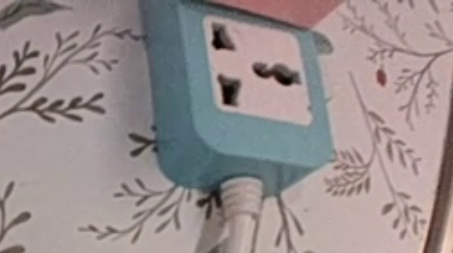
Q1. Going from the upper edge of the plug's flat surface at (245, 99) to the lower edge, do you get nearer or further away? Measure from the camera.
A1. nearer

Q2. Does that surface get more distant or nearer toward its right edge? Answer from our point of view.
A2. more distant

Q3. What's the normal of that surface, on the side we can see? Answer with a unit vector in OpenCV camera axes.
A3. x=0.42, y=-0.39, z=-0.82

